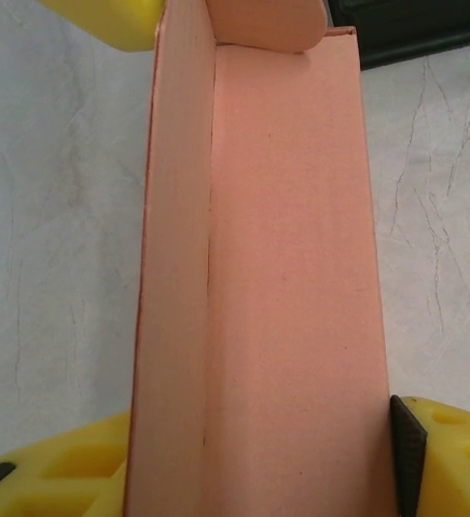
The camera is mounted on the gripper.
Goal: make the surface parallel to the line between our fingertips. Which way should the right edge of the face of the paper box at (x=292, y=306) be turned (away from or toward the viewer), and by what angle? turn it away from the viewer by 4 degrees
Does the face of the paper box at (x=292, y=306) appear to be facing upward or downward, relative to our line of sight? upward
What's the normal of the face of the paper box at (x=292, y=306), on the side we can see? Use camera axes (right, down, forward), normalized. (-0.20, -0.27, -0.94)
